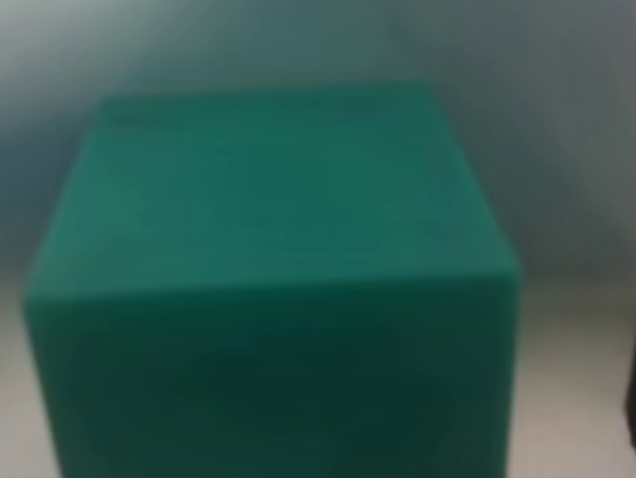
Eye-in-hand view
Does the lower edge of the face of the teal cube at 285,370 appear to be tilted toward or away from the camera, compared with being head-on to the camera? Away from the camera.
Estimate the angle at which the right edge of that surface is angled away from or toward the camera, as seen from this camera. Away from the camera by 3°.
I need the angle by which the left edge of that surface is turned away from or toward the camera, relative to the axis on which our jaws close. Away from the camera by 1°.
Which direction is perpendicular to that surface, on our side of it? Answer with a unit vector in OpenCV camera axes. (0.08, 0.47, -0.88)
